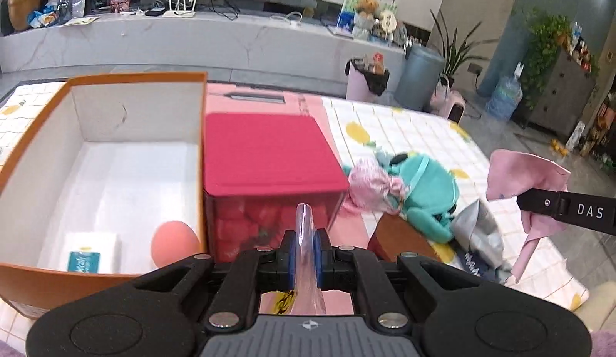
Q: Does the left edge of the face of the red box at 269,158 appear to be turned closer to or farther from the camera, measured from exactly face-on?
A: closer to the camera
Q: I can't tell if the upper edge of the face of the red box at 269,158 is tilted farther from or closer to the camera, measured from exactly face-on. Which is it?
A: farther from the camera
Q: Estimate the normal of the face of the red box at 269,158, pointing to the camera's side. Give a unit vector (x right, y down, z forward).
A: x=0.22, y=-0.73, z=-0.64
